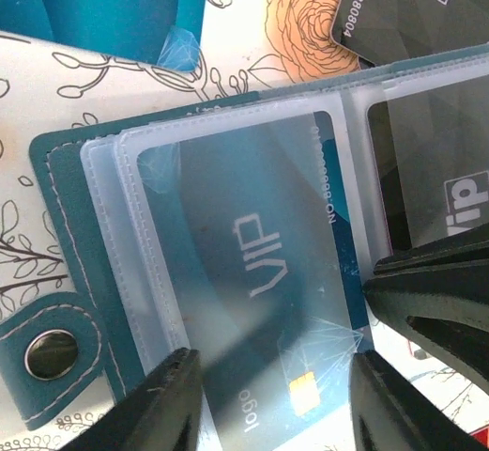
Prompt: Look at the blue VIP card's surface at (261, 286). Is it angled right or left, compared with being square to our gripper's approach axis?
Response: right

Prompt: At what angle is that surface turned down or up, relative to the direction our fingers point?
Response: up by 17°

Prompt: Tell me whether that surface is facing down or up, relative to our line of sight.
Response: down

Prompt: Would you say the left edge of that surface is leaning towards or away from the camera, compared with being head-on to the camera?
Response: towards the camera

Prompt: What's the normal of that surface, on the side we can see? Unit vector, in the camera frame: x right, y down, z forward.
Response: x=0.35, y=0.12, z=-0.93

